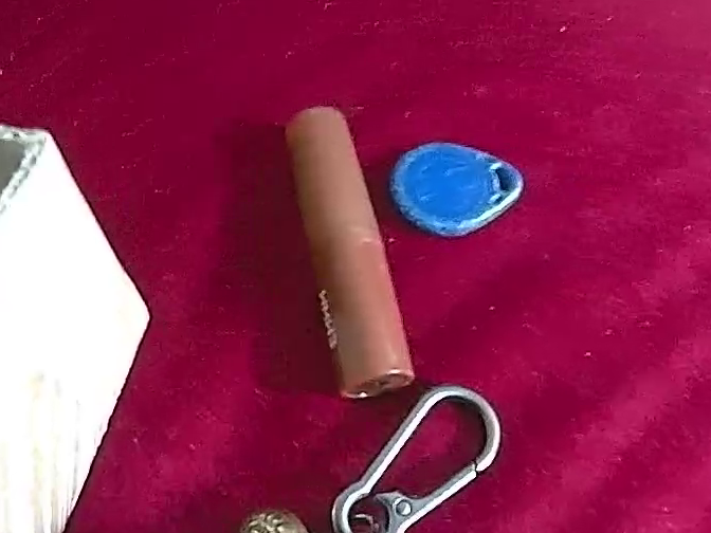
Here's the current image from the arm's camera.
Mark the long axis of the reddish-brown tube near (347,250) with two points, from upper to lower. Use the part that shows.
(315,107) and (377,395)

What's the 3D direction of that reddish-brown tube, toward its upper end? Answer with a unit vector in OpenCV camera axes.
x=-0.19, y=-0.88, z=0.43

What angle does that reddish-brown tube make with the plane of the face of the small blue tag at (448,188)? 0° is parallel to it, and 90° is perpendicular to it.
1 degree

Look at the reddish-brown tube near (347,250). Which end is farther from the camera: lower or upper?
upper

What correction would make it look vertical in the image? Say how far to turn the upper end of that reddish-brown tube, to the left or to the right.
turn it 12 degrees right

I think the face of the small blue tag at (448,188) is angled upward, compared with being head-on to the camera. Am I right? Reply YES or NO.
YES

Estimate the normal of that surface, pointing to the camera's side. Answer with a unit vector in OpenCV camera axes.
x=-0.02, y=-0.42, z=-0.91

